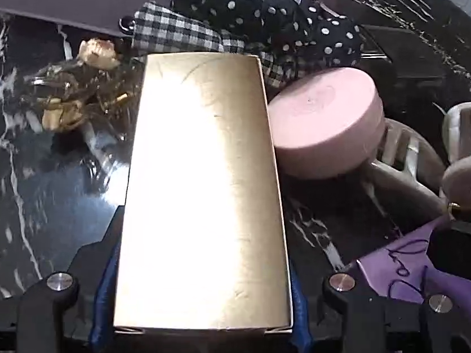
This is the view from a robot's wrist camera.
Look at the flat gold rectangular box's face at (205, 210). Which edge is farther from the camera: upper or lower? upper
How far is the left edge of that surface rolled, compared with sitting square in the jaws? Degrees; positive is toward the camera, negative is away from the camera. 1
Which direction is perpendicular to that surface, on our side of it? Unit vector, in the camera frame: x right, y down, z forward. (0.12, -0.51, -0.85)
